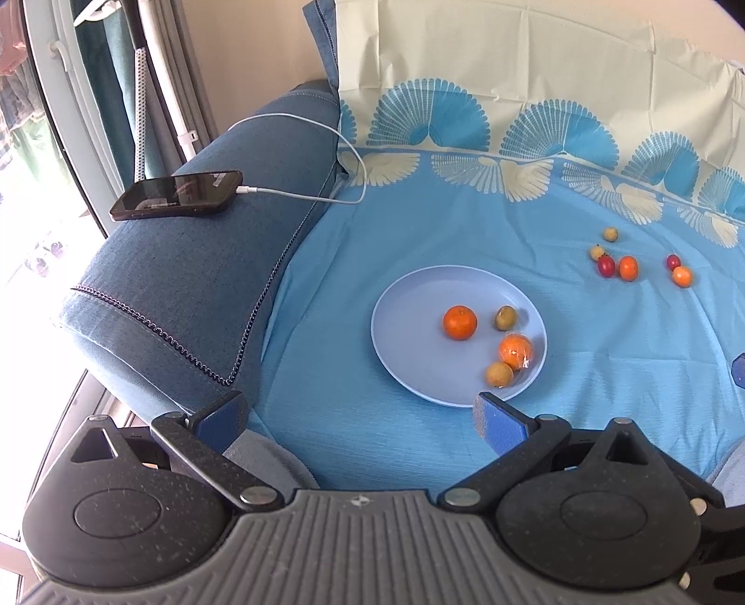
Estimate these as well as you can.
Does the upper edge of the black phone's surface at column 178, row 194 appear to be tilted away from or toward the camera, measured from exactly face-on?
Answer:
Away
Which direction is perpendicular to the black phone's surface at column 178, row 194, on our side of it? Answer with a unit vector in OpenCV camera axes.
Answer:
(0.07, -0.64, -0.76)
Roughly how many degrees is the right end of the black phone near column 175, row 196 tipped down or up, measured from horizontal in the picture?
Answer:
Up by 7°
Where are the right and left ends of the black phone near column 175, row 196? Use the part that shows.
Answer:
column 242, row 189 and column 109, row 206
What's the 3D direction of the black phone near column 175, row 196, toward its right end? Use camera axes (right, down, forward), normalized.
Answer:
(0.99, -0.01, 0.11)
